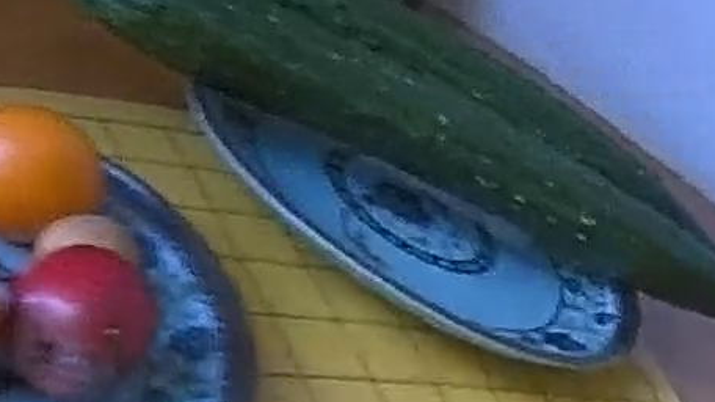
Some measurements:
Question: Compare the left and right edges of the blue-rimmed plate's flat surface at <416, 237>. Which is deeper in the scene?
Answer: right

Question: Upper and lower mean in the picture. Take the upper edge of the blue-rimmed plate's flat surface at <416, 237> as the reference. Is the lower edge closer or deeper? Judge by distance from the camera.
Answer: closer

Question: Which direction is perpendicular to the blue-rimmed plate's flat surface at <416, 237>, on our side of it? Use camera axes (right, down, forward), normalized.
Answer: (0.45, -0.79, -0.43)

